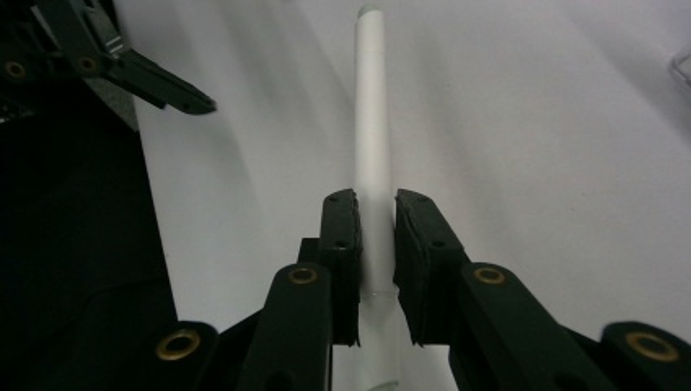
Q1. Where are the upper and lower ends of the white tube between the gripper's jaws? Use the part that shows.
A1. x=368, y=5 and x=382, y=390

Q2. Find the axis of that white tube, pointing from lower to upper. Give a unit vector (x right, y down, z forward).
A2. [0.00, -0.94, 0.35]

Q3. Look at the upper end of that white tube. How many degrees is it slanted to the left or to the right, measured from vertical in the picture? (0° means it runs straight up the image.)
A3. 2° left.

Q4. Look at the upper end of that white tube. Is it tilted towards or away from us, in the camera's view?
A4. Away.

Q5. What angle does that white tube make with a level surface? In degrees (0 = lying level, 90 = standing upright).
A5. 3°.

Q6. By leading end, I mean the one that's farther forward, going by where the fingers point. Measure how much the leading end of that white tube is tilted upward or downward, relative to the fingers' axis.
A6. 51° up.

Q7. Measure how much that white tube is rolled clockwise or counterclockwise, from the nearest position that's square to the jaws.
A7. 0°.

